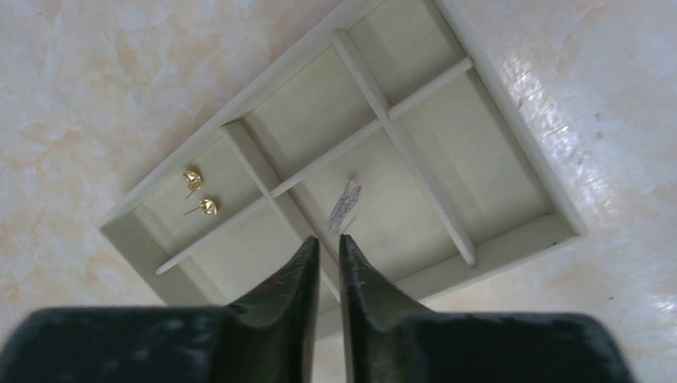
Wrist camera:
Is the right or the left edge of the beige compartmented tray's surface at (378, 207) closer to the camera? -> the right edge
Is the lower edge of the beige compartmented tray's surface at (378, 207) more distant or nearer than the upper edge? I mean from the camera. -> more distant
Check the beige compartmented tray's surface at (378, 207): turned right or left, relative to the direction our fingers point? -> left
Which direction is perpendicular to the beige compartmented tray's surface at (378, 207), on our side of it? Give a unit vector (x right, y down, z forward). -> (-0.25, 0.36, -0.90)
